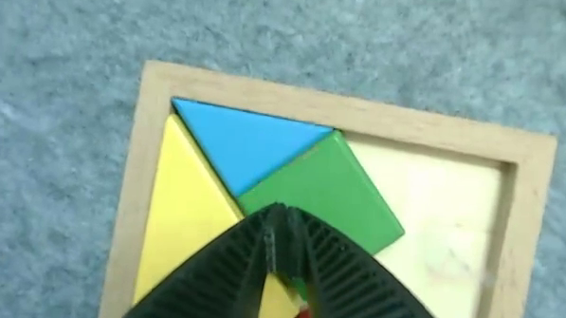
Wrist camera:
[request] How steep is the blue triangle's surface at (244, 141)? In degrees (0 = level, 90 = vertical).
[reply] 1 deg.
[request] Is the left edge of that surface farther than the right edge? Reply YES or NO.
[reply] YES
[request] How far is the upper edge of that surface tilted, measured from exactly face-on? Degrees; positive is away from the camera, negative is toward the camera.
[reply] 0
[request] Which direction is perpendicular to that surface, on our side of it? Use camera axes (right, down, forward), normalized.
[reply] [-0.15, 0.05, -0.99]
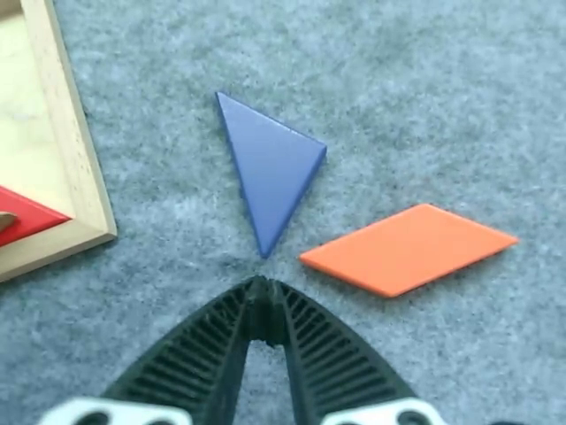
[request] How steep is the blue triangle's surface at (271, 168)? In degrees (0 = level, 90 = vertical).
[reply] 1 deg.
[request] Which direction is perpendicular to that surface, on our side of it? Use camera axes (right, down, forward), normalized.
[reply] [-0.03, -0.24, -0.97]
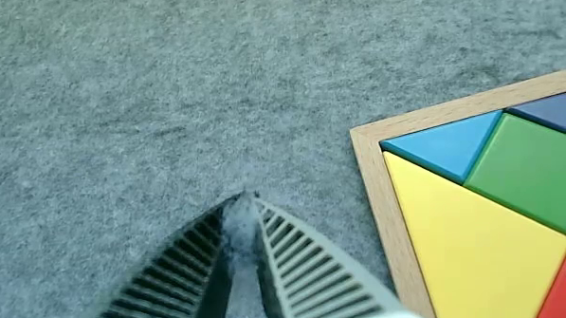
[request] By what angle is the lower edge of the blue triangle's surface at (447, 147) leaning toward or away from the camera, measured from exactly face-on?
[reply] Toward by 26 deg.
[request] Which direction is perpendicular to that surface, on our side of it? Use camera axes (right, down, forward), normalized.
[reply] [-0.24, -0.41, -0.88]
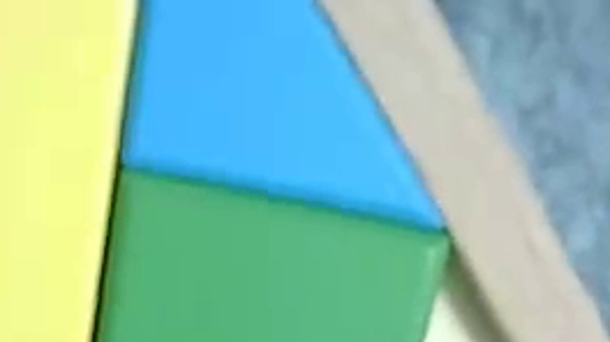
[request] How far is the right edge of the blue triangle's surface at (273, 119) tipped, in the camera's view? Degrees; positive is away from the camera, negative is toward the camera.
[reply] 3
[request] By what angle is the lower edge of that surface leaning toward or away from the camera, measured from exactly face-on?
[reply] Toward by 3 deg.
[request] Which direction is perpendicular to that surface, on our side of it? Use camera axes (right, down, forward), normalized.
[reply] [0.07, 0.00, -1.00]
